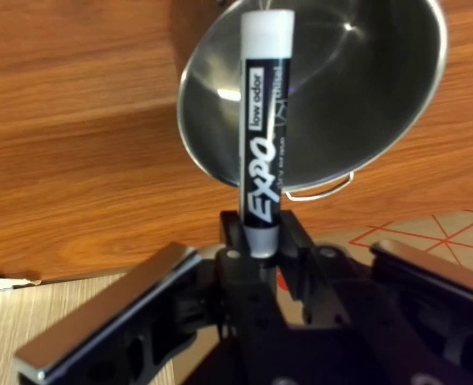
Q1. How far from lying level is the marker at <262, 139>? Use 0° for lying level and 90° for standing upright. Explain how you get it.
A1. Ends: lower <258, 257>; upper <266, 10>
Axis, upper to lower (right, down, forward): (0.00, 0.91, 0.42)
Up: (0.20, 0.76, -0.62)
Result: 26 degrees.

